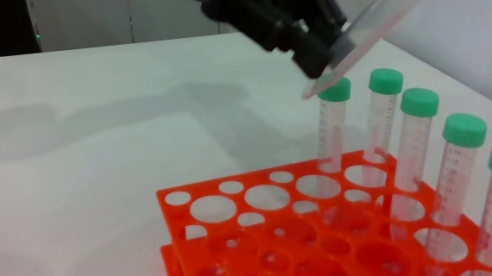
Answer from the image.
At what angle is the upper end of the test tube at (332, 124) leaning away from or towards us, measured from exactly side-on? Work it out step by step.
Ends: upper (336, 76); lower (328, 172)
Axis, lower to upper (right, down, forward): (-0.02, -0.78, -0.63)
Result: Towards by 37 deg
